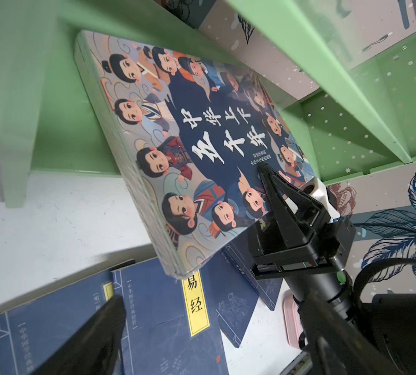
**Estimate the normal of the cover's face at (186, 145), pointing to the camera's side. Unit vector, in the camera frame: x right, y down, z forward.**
[0.56, -0.38, -0.74]

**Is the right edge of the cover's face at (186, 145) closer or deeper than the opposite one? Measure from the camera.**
deeper

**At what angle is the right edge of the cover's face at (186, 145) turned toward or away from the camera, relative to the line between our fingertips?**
away by 35 deg

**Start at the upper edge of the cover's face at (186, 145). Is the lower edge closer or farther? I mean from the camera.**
closer

